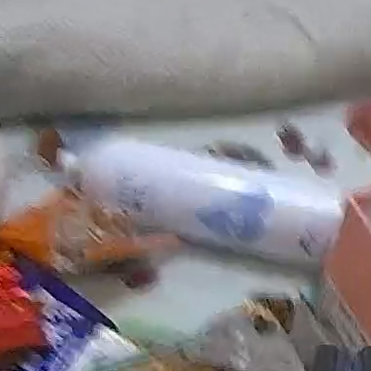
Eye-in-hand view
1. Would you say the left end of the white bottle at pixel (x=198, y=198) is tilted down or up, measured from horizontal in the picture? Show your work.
Ends: left (x=60, y=158); right (x=337, y=237)
Result: Up.
